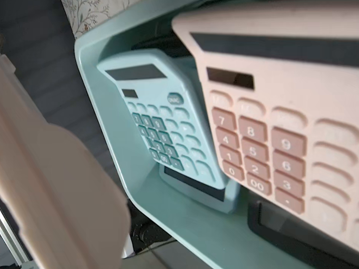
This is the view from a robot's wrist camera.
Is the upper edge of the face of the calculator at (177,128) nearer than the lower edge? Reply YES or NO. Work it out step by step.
Normal (right, down, forward): x=-0.67, y=0.56, z=-0.48
Result: YES

